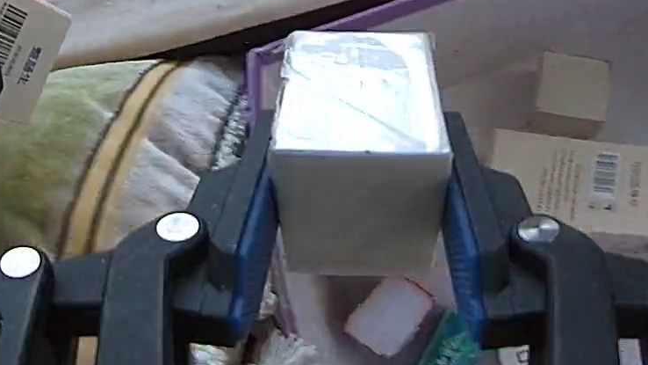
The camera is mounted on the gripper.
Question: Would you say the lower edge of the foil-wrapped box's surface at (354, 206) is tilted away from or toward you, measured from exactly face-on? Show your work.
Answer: Normal (right, down, forward): x=-0.10, y=0.73, z=-0.68
Result: away

